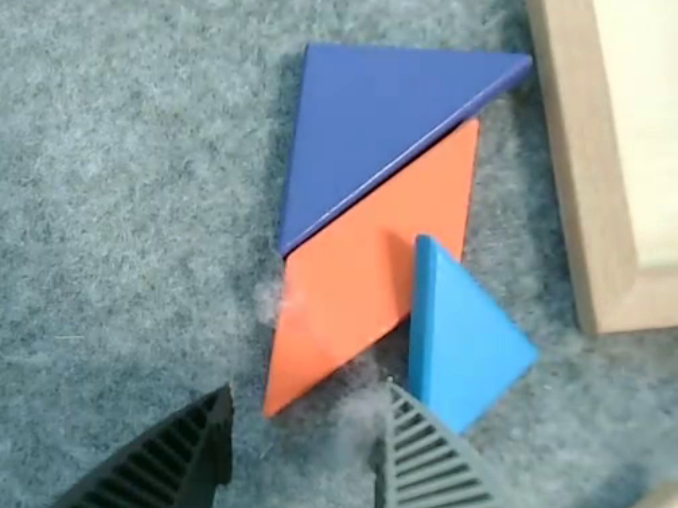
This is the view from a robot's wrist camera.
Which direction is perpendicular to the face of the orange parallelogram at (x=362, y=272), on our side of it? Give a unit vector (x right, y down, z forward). (-0.01, -0.16, -0.99)
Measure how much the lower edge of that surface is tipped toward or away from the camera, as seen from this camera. 7 deg toward the camera
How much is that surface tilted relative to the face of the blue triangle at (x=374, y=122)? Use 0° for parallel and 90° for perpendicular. 3 deg
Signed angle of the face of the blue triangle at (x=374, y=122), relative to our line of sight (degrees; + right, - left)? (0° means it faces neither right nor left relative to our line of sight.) 0
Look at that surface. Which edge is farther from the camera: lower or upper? the upper edge
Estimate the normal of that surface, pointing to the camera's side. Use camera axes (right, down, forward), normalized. (-0.04, -0.19, -0.98)
